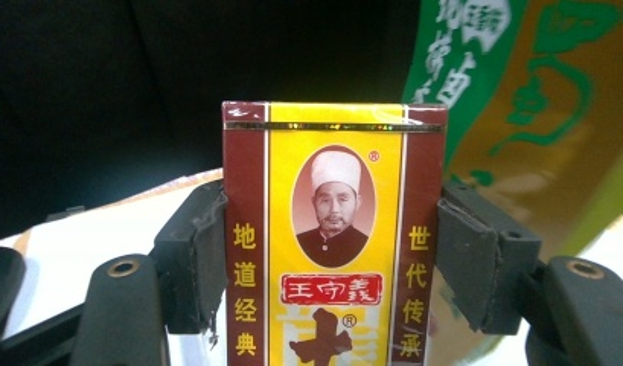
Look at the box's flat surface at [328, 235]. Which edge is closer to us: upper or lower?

upper

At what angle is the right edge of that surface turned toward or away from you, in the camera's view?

6 degrees away

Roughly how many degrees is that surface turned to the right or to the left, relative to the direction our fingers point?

1 degree right

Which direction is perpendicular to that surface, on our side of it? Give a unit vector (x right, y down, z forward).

(0.05, 0.13, -0.99)

